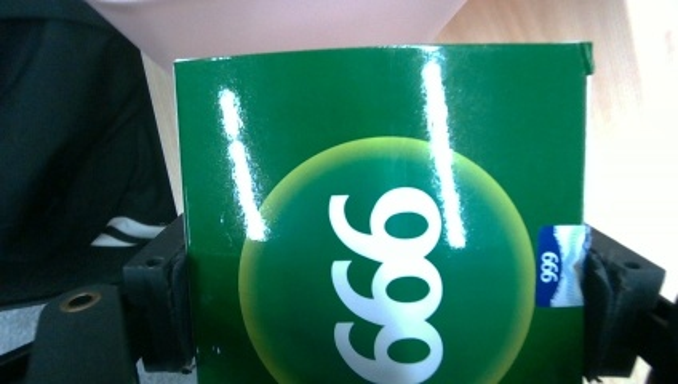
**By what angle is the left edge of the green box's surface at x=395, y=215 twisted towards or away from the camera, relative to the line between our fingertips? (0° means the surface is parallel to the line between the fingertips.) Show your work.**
Normal (right, down, forward): [-0.02, 0.11, -0.99]
Line between the fingertips: [1.00, 0.01, 0.01]
Result: 2° away

